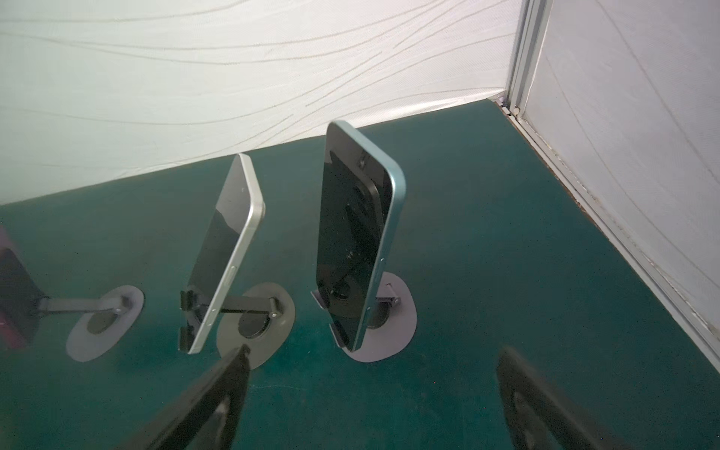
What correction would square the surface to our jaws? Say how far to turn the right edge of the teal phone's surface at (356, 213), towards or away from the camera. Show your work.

Normal (right, down, forward): [-0.79, 0.25, -0.57]
Line between the fingertips: [1.00, 0.01, -0.04]
Result: Turn it away from the camera by 50°

